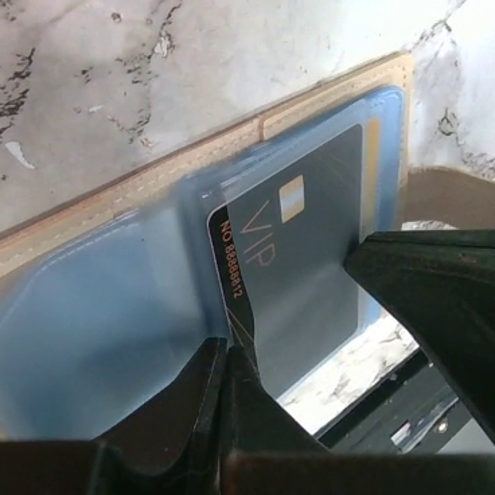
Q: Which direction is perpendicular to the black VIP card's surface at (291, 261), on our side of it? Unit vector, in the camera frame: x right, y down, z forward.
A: x=0.60, y=0.40, z=-0.69
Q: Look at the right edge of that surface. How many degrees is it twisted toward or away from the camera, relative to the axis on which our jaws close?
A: 37° away from the camera
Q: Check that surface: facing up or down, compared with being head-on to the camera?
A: down
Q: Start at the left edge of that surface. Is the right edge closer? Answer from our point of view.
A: no
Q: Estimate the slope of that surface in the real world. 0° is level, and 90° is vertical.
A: 3°
